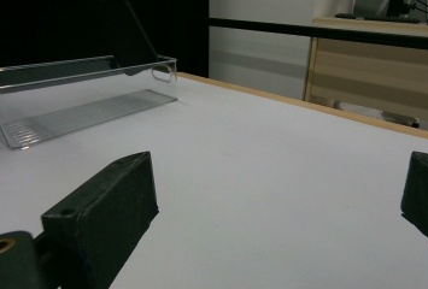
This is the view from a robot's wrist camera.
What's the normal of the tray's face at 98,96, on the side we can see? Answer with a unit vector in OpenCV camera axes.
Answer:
x=0.73, y=0.42, z=-0.54
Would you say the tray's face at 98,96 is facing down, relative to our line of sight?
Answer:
Yep.
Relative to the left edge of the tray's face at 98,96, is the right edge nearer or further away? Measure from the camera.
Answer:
Further away.
